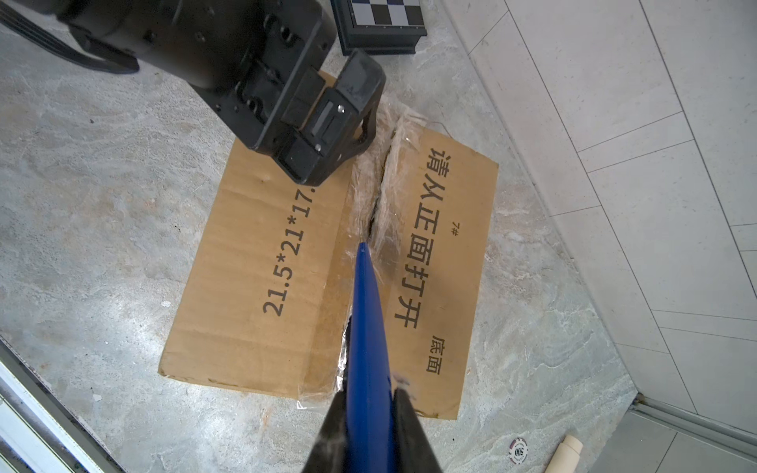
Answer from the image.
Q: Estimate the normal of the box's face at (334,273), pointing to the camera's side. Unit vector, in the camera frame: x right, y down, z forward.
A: (0.33, -0.11, -0.94)
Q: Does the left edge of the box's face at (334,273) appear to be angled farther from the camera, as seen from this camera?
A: no
